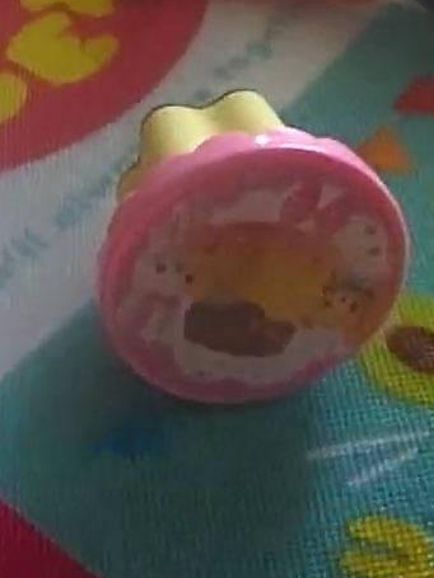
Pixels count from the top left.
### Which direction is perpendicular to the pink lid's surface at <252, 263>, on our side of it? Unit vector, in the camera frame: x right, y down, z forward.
x=0.11, y=0.61, z=-0.79

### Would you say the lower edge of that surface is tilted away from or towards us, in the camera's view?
away from us

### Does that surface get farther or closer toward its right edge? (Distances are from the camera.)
farther

